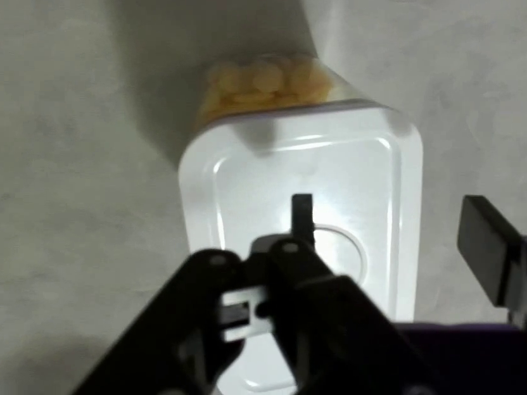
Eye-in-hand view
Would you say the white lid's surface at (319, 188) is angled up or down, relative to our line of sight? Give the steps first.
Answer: Normal (right, down, forward): x=0.09, y=0.44, z=-0.89
Result: Down
